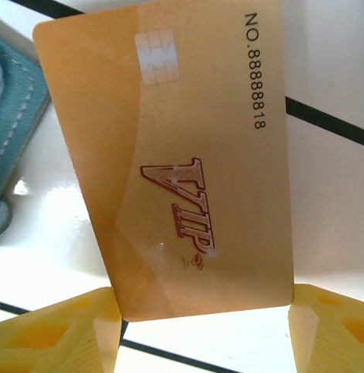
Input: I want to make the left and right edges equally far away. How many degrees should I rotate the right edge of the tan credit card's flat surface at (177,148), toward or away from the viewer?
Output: turn it away from the viewer by 3°
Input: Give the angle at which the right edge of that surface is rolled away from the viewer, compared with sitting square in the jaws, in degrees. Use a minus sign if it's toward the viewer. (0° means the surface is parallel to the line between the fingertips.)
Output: 1
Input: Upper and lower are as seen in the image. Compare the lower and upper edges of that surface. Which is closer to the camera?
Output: upper
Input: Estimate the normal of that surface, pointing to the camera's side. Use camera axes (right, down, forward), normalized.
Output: x=-0.04, y=0.36, z=-0.93
